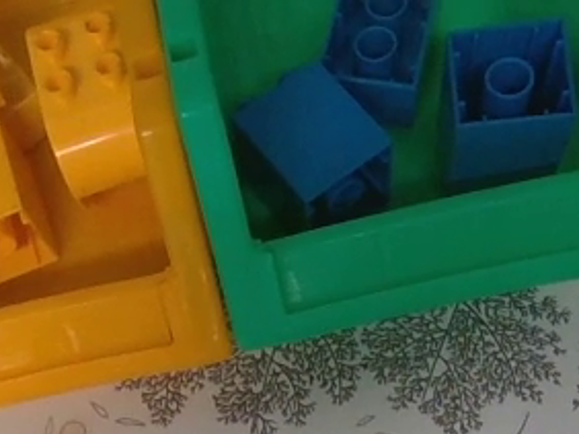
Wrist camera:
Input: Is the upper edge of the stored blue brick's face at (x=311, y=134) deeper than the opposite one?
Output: Yes.
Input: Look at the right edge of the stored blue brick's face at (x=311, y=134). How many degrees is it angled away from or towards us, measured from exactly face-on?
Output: Towards us by 5 degrees.
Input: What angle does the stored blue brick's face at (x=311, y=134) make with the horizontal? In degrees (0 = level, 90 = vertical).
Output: 1 degree.
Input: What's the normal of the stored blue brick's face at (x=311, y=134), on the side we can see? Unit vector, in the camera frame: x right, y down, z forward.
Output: (-0.09, -0.51, -0.85)
